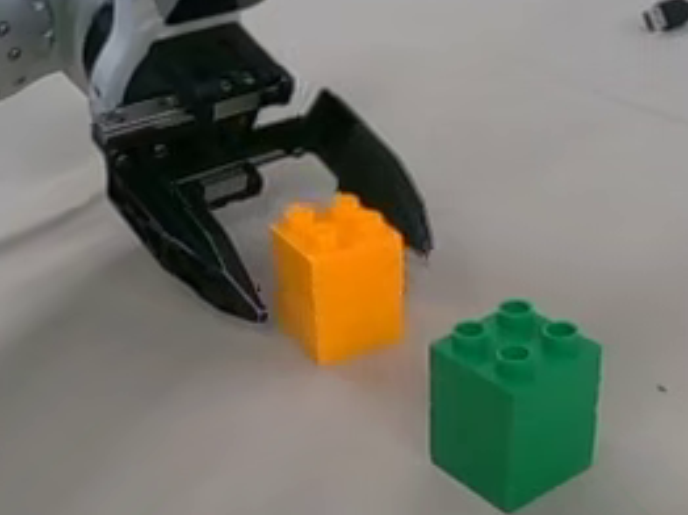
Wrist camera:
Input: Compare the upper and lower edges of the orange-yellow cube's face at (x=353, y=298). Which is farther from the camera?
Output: The lower edge
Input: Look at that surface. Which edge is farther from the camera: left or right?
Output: The right edge
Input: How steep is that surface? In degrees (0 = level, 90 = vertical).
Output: 87 degrees
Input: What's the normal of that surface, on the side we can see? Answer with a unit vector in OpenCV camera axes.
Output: x=0.43, y=0.41, z=-0.81
